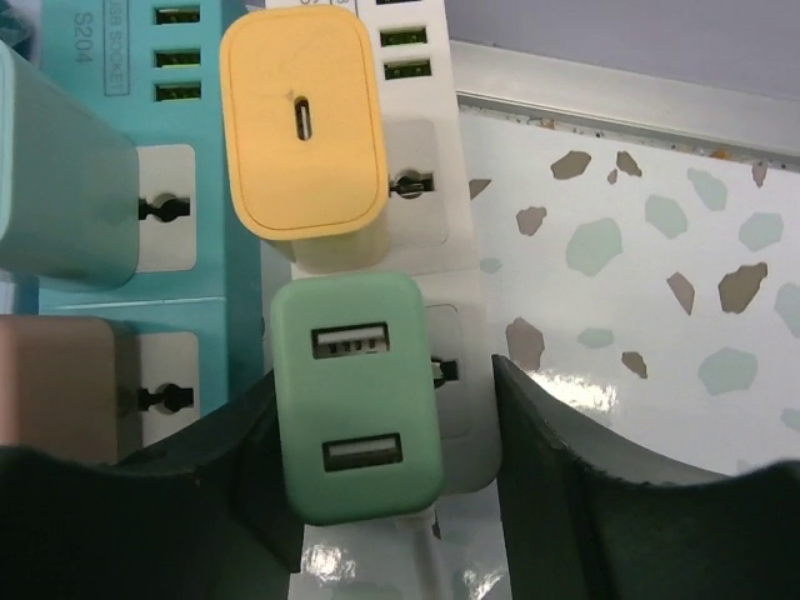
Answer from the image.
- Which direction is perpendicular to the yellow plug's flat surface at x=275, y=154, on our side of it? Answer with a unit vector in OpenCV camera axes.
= x=0.03, y=-0.10, z=-0.99
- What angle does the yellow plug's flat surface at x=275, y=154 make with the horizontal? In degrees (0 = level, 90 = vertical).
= 2°
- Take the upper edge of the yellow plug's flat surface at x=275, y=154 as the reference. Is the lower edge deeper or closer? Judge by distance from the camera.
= closer
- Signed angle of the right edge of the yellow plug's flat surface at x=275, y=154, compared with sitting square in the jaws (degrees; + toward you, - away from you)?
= -3
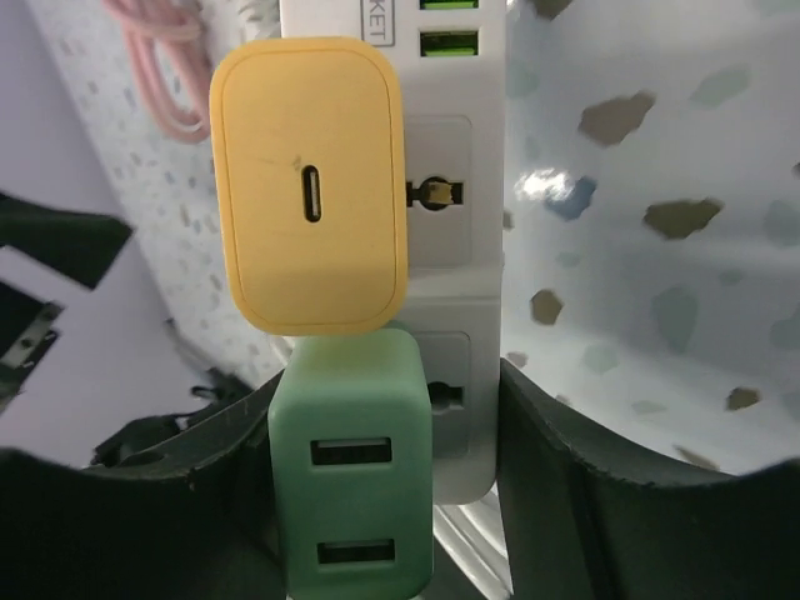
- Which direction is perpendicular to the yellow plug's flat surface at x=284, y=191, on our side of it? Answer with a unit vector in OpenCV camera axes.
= x=0.07, y=0.23, z=-0.97
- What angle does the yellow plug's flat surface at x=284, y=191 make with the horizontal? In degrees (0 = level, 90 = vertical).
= 57°
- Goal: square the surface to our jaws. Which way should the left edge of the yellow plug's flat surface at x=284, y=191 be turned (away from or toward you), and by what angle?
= turn it 6° away from me
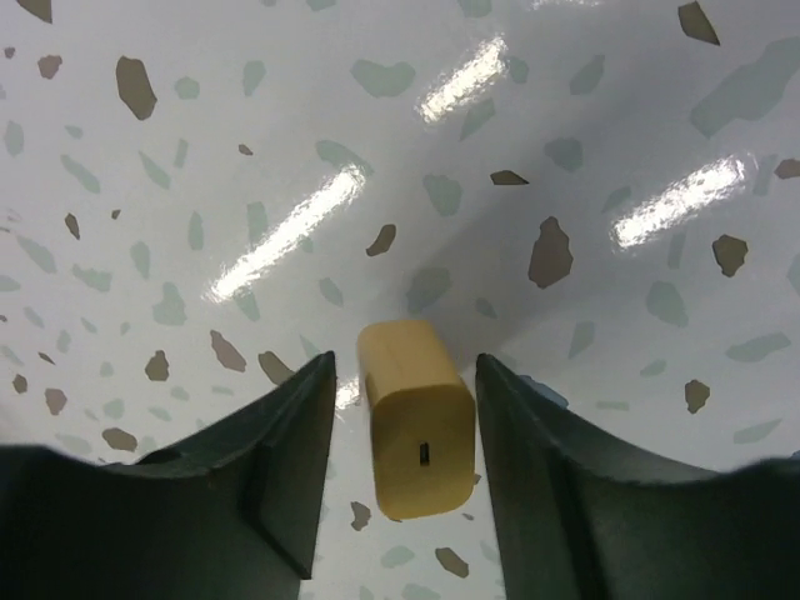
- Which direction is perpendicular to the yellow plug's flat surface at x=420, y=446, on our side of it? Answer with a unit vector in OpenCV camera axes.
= x=0.18, y=0.31, z=-0.93
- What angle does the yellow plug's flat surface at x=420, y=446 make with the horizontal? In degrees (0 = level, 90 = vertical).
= 27°
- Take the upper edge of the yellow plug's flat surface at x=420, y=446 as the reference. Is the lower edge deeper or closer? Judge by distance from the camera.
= deeper
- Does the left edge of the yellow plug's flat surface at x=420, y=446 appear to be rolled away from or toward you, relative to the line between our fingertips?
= toward
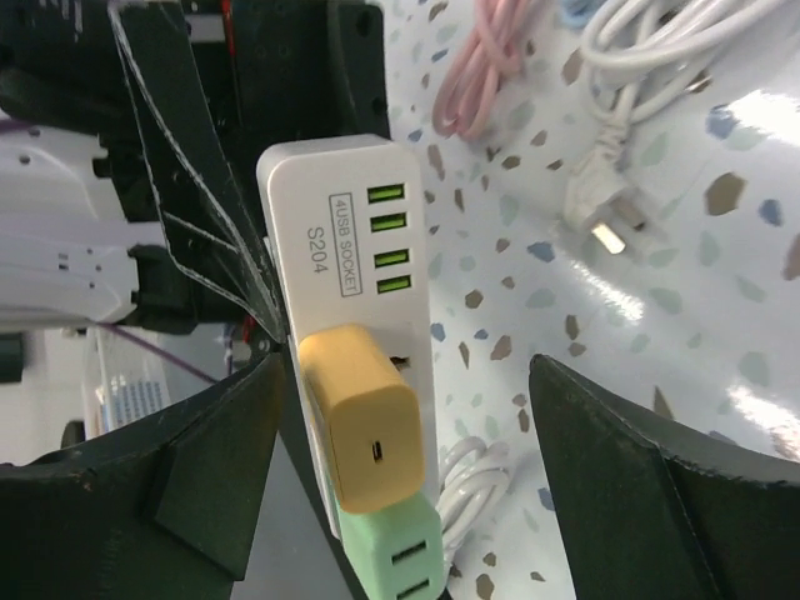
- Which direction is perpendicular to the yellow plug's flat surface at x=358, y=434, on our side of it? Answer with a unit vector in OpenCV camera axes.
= x=0.32, y=0.31, z=-0.89
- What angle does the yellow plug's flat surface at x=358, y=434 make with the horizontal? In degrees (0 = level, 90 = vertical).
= 71°
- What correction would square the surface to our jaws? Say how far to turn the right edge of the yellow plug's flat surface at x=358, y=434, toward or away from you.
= turn it 20° toward me
